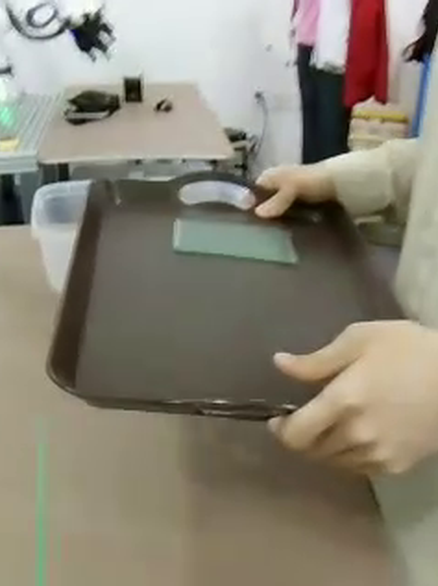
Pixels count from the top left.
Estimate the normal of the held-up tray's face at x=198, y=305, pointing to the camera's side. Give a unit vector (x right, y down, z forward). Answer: [0.11, -0.86, -0.51]
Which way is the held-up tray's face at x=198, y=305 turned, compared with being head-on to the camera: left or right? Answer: right
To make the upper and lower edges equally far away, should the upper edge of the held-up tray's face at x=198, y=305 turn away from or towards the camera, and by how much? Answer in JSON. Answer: {"turn": "towards", "degrees": 58}
